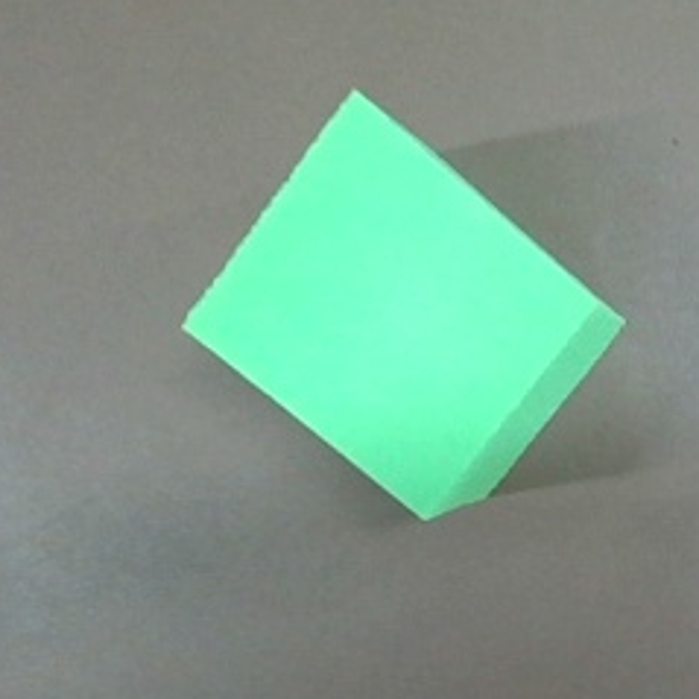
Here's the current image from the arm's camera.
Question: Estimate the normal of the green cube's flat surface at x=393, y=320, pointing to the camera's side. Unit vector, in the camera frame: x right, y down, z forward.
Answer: (-0.30, 0.01, -0.95)

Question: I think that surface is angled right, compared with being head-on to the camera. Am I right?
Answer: no

